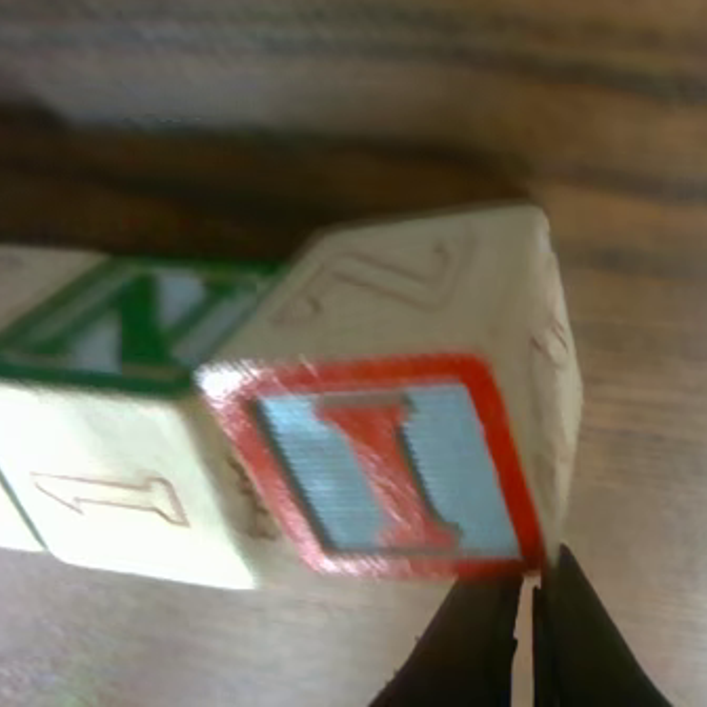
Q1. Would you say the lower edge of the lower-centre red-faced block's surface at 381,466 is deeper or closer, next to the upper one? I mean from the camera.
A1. deeper

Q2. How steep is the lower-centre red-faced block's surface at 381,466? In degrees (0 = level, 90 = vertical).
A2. 6°

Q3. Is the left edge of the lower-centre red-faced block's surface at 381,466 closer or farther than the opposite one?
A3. farther

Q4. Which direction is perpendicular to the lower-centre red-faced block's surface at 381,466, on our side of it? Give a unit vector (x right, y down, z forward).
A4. x=-0.30, y=0.53, z=-0.80

